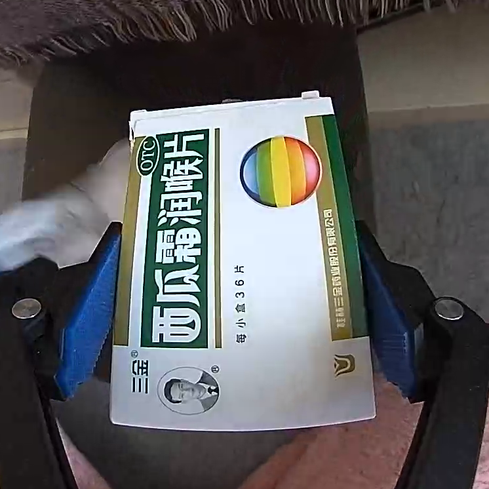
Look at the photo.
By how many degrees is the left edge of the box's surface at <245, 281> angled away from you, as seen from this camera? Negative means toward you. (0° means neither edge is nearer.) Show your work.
Normal (right, down, forward): [-0.11, -0.28, -0.95]
Result: 6
